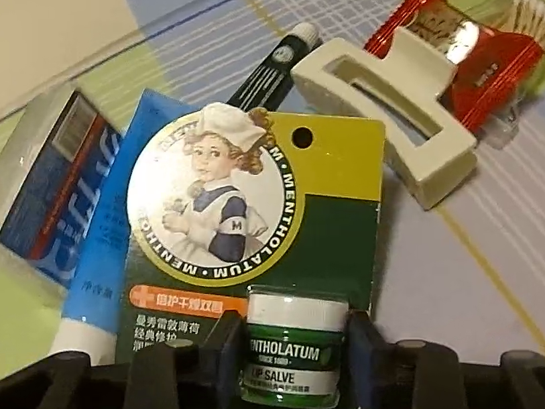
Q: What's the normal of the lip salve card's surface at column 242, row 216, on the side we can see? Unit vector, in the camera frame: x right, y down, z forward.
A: (-0.06, -0.19, -0.98)
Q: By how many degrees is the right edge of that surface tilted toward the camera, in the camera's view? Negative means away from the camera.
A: 7
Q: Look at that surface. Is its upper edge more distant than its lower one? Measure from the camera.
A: yes
